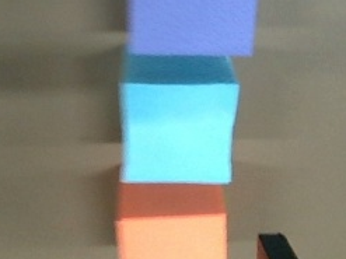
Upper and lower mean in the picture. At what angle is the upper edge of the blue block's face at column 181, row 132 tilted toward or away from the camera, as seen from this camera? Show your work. Normal (right, down, forward): [0.01, 0.49, -0.87]
Result: 30° toward the camera
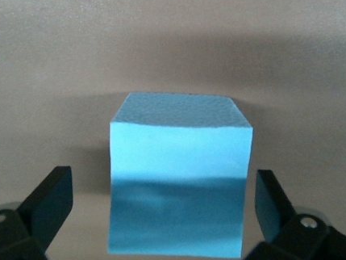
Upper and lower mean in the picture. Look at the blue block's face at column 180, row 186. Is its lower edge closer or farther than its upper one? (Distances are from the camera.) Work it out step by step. Normal (right, down, forward): [0.01, 0.30, -0.95]
Result: Farther
